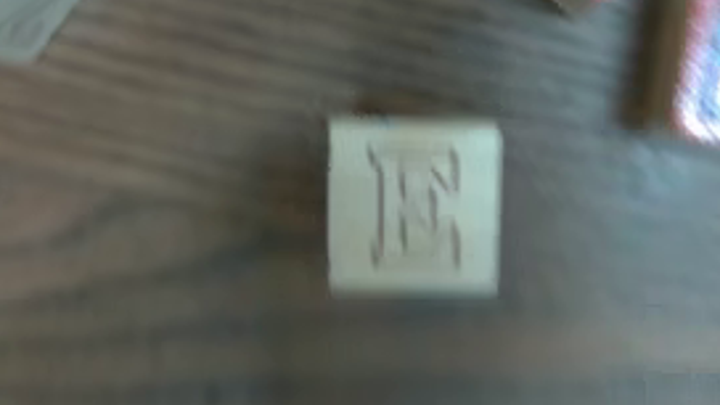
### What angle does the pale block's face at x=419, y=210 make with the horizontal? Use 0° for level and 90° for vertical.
2°

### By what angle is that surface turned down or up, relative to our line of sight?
Down by 7°

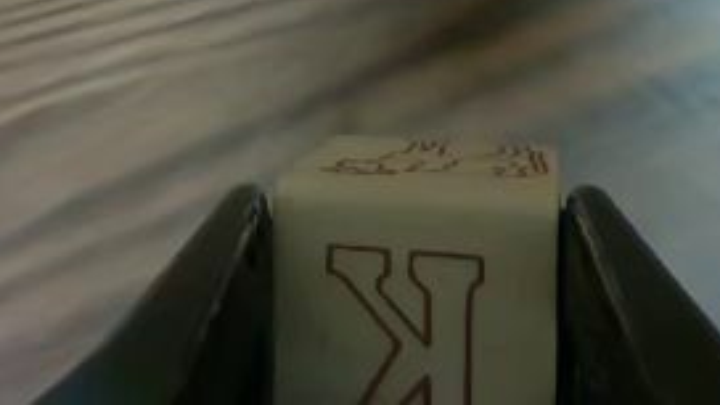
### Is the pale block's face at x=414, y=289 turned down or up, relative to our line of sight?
Down

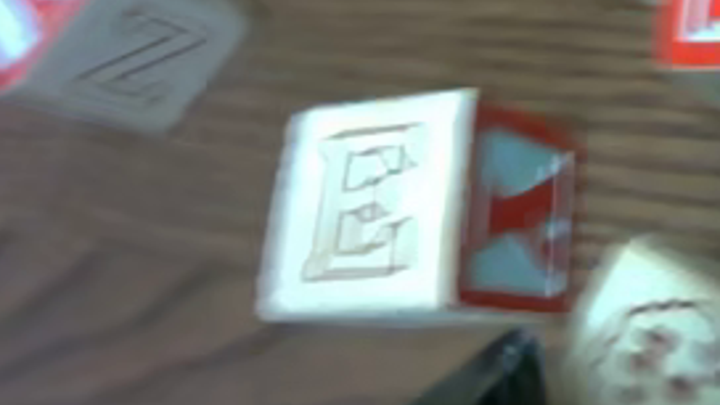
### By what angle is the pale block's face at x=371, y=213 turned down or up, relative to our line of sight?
Up by 14°

